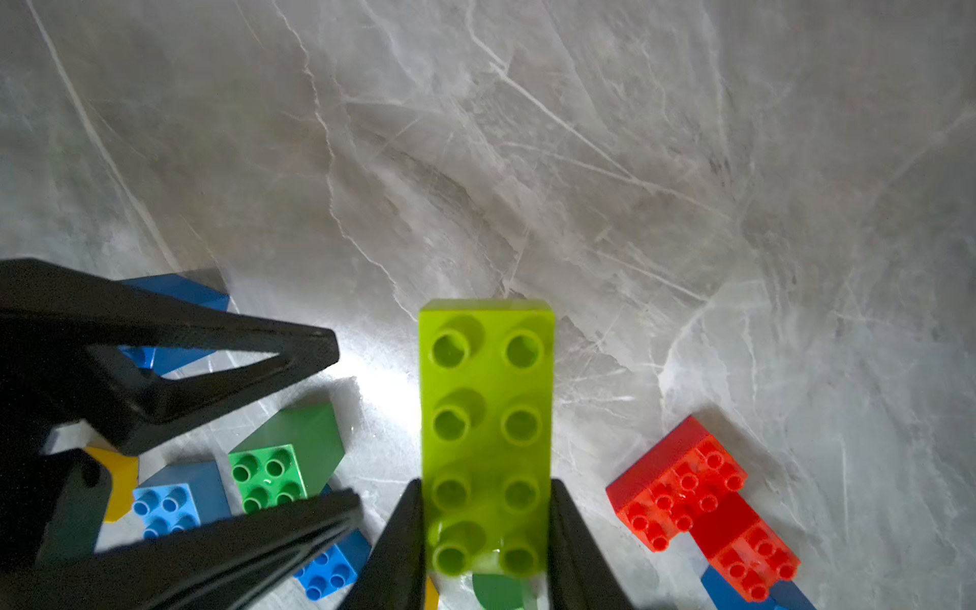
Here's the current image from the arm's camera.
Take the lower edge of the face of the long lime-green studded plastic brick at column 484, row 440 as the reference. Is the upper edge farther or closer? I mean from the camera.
closer
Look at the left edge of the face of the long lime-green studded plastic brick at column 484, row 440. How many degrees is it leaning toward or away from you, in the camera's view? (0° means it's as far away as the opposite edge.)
away from me by 1 deg
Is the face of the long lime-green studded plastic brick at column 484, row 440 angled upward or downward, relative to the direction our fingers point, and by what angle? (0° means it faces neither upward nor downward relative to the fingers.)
upward by 22 deg
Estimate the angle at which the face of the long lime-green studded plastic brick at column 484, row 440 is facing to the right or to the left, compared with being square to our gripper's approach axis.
0 deg
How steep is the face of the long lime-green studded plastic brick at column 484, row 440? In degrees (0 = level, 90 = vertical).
6 deg
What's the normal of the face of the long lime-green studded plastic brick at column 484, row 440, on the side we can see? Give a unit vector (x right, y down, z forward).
[0.00, 0.09, -1.00]
